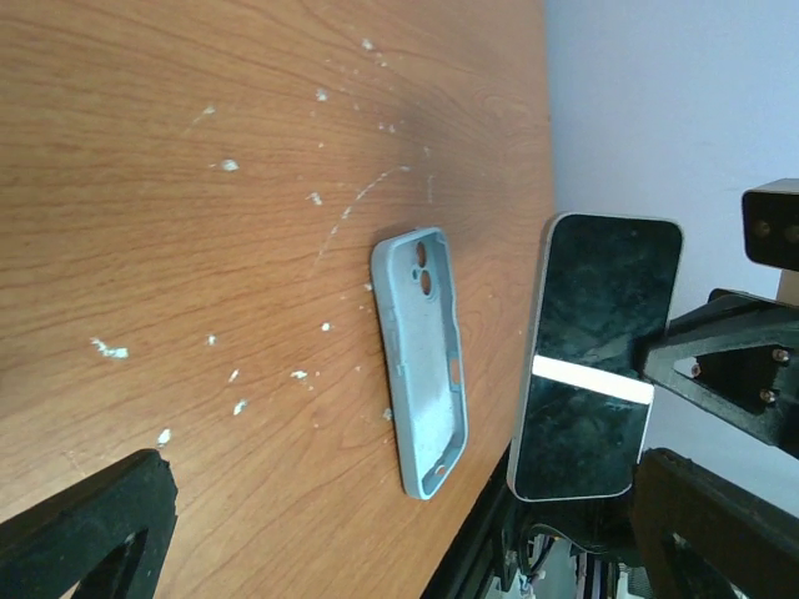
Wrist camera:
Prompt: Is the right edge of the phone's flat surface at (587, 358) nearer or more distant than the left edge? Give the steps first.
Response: Normal (right, down, forward): x=0.14, y=0.18, z=-0.97
Result: more distant

